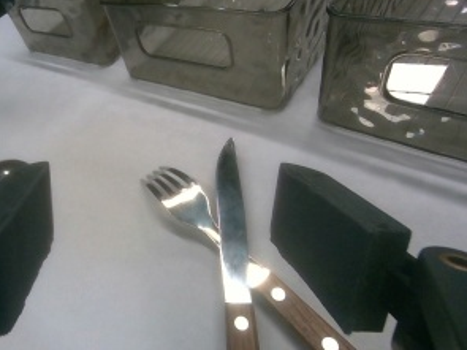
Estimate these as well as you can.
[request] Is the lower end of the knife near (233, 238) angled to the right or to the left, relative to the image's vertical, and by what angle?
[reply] 4° right
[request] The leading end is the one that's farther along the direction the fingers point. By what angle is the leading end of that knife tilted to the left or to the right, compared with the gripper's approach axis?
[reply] 8° right
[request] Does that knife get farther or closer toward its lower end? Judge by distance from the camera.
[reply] closer
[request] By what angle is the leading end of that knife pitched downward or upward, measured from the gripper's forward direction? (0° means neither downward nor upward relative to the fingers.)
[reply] 32° up
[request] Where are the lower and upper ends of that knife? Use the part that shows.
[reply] (241, 349) and (225, 140)
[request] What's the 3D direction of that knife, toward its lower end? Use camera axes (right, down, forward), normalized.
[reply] (0.07, 0.79, -0.62)
